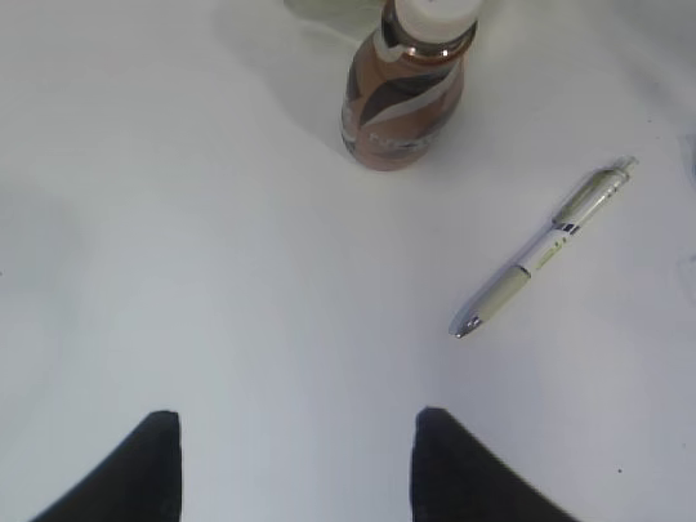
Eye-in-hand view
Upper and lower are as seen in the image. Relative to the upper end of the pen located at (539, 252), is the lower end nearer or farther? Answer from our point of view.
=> Nearer
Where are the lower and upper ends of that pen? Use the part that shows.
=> (458, 338) and (631, 155)
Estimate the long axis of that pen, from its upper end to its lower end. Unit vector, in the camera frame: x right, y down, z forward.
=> [-0.68, 0.72, -0.15]
